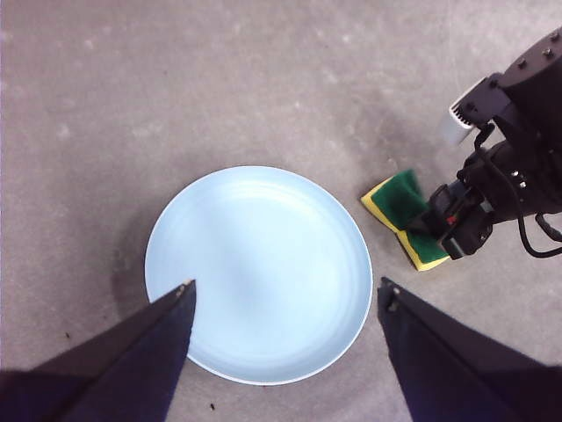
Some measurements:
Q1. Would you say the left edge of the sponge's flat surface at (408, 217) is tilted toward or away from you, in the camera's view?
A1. Away from me

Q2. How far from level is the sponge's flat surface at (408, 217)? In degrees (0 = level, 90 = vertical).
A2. 53°

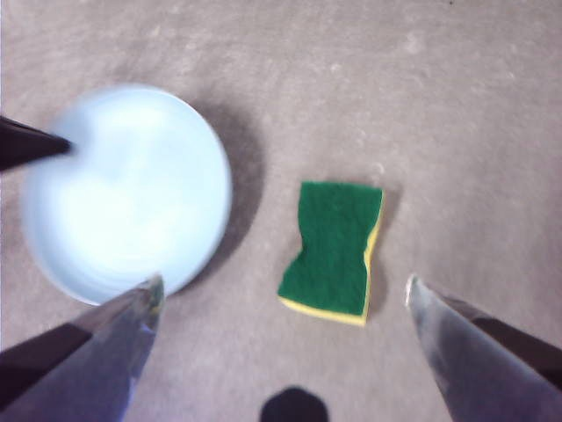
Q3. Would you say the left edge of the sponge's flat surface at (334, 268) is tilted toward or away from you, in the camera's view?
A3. Away from me

